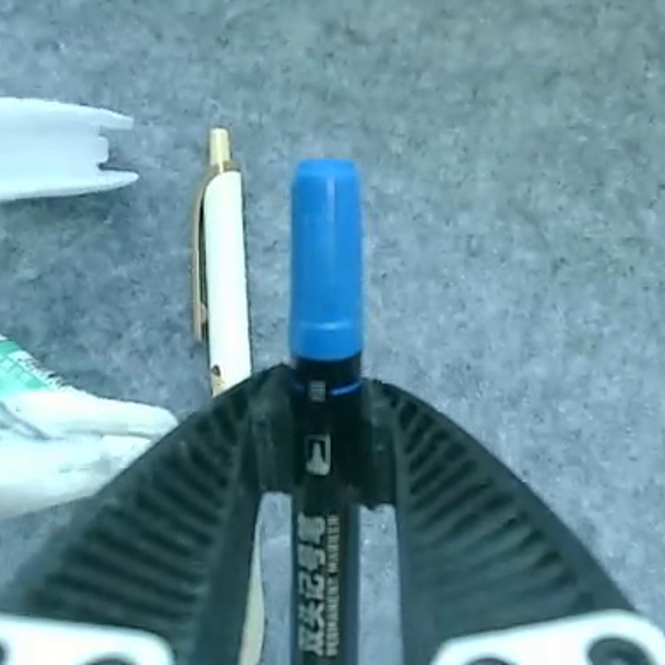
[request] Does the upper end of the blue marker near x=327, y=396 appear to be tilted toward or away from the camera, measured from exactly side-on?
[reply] Toward.
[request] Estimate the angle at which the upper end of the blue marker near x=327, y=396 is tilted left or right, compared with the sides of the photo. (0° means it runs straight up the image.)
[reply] 0 degrees.
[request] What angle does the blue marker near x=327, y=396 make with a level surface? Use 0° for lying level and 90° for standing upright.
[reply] 21 degrees.
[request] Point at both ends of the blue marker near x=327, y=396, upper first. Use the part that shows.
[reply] x=328, y=160 and x=326, y=664
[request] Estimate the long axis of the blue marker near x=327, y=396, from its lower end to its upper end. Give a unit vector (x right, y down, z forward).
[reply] (0.00, -0.96, -0.27)
